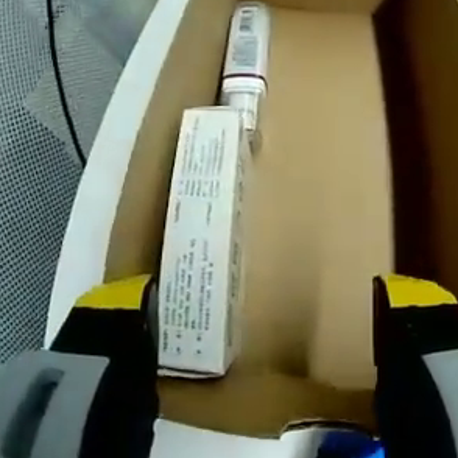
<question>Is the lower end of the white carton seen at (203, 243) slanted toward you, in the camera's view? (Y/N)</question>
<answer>Y</answer>
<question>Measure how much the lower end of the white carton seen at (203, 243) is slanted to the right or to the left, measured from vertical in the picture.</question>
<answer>left by 3 deg</answer>
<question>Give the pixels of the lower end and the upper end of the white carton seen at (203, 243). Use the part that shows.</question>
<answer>(198, 377) and (215, 106)</answer>
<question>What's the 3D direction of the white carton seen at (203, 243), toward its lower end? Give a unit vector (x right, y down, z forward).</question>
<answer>x=-0.05, y=0.98, z=-0.22</answer>
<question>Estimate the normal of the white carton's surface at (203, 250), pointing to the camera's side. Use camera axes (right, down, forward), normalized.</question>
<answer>x=-0.10, y=-0.23, z=-0.97</answer>
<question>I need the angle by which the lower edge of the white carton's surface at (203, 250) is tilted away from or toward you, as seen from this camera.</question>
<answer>toward by 10 deg</answer>
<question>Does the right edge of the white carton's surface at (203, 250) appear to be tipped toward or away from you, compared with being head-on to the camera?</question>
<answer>toward</answer>
